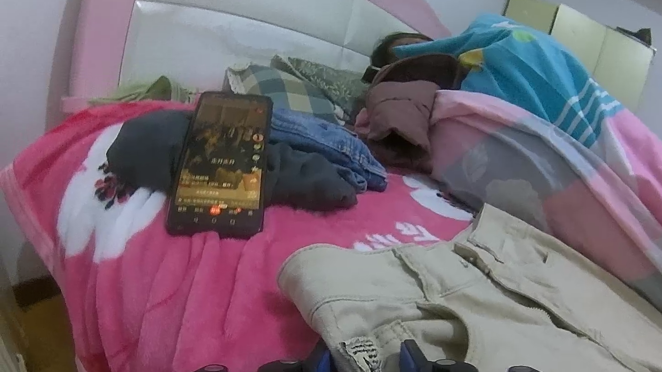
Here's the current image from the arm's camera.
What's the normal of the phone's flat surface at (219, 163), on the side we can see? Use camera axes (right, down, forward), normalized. (0.28, -0.58, -0.77)
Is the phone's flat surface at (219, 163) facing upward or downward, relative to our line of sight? up
